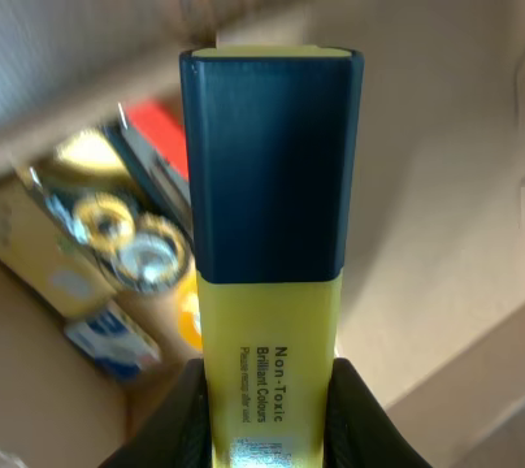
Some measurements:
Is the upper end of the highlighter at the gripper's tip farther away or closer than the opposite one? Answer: Closer.
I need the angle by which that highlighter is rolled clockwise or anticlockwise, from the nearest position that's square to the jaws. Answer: Clockwise by 1°.
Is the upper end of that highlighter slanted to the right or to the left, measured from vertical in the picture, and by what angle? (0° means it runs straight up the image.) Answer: To the right by 2°.
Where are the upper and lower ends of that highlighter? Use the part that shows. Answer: (276, 45) and (264, 467)
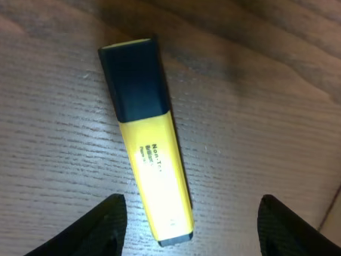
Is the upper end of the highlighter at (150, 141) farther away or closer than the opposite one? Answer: Closer.
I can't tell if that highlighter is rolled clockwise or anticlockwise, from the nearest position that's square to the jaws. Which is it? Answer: Anticlockwise.
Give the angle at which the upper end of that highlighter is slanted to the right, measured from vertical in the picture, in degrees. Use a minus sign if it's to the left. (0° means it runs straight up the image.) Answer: -15
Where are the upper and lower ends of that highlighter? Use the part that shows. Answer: (123, 42) and (179, 243)
